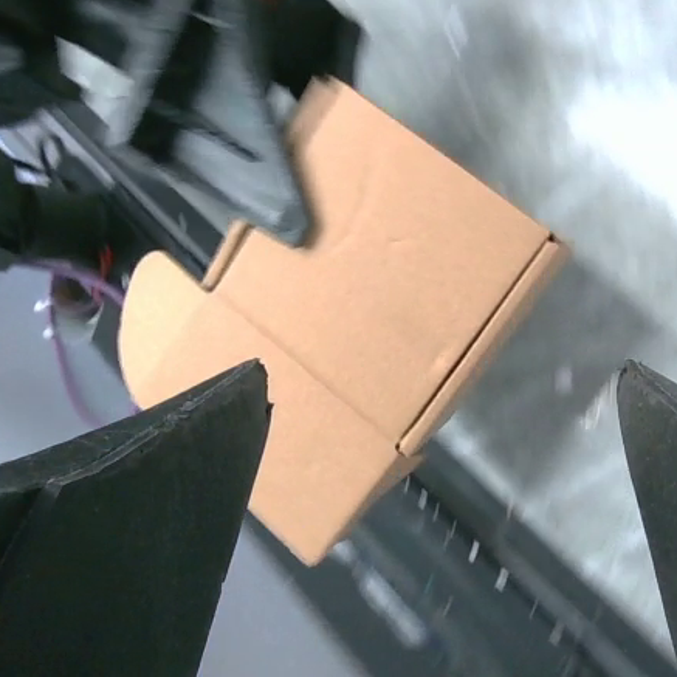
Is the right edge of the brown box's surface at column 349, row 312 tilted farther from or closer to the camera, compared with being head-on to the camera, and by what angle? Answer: Closer by 26°
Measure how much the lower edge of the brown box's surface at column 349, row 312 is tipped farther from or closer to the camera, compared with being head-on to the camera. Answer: 0°
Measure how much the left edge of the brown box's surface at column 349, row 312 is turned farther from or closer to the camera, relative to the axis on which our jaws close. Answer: Farther by 15°
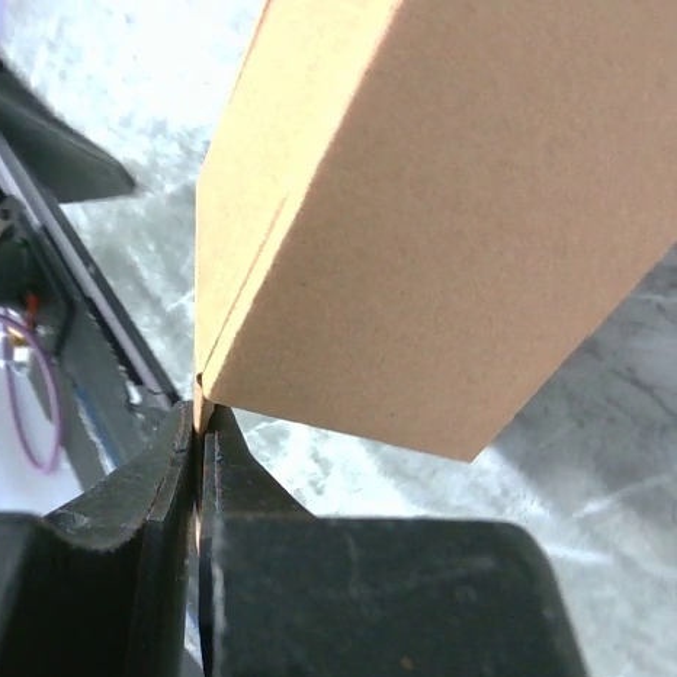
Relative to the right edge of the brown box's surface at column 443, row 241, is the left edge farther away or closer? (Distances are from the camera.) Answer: Closer
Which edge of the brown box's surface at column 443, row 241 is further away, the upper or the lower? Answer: Lower
